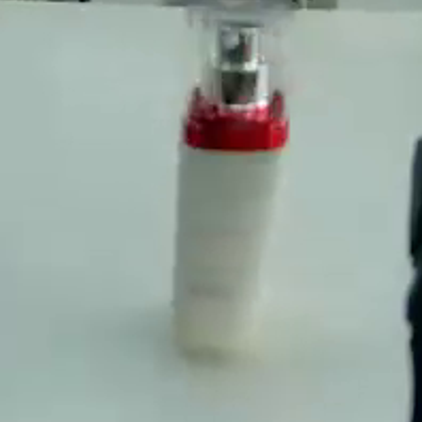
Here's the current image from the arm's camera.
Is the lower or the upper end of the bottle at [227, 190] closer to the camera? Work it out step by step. Ends: upper [239, 20]; lower [205, 355]
Axis, lower to upper (right, down, forward): (0.06, -0.86, -0.51)
Result: upper
